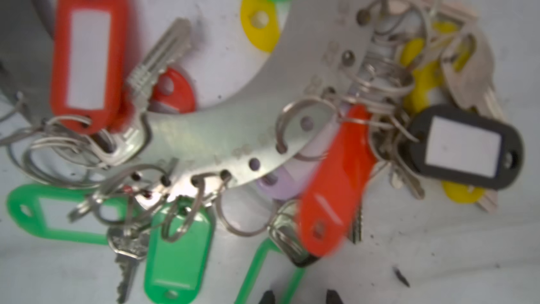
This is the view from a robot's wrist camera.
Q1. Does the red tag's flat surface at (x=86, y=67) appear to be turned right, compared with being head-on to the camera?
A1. no

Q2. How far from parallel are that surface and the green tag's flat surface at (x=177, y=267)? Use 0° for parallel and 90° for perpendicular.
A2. 13 degrees

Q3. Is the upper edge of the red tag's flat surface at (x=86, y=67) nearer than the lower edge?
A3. no

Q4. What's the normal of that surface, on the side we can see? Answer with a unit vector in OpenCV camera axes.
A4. [-0.10, -0.10, -0.99]

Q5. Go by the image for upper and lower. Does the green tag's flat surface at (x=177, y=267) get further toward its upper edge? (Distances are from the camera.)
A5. no

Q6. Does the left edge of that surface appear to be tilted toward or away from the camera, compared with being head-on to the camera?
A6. away

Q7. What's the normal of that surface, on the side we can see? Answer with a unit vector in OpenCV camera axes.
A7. [-0.08, 0.12, -0.99]

